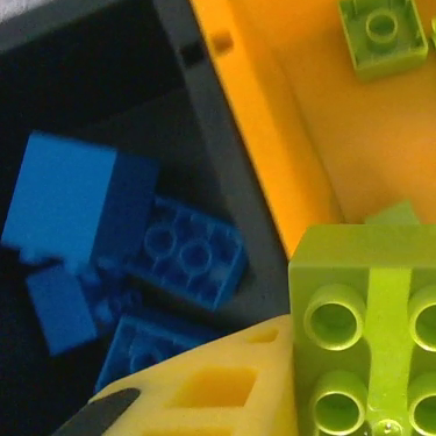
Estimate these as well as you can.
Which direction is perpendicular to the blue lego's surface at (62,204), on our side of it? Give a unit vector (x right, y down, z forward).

x=-0.34, y=0.01, z=-0.94

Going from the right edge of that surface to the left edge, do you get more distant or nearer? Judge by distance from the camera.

more distant

